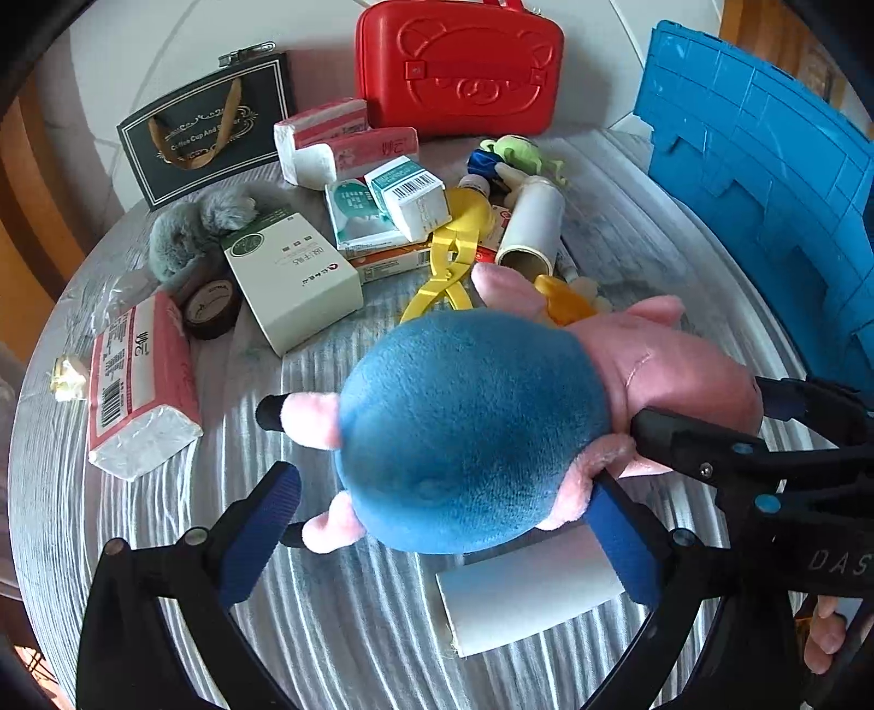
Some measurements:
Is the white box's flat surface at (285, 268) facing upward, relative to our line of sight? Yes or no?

Yes.

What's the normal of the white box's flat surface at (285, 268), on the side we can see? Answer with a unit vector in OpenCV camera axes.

(0.05, -0.49, -0.87)

